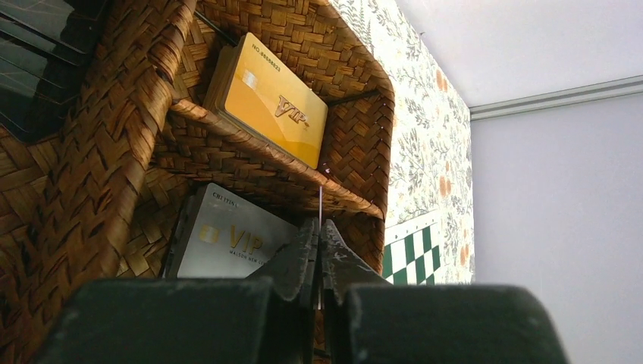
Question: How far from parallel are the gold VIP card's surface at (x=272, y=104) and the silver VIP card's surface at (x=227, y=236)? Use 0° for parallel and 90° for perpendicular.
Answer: 0 degrees

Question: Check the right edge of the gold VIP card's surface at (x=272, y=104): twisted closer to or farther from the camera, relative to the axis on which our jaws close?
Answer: Farther

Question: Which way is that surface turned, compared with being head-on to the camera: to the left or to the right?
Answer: Right

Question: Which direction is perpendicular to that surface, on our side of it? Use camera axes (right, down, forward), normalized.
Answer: [0.81, -0.06, -0.59]

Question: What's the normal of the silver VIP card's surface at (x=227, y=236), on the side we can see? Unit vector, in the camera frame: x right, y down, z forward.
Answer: [0.80, -0.06, -0.59]

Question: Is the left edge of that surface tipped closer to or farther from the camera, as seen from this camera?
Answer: Closer

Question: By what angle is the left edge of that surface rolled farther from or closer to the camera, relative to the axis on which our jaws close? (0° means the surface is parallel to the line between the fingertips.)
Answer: 54 degrees closer

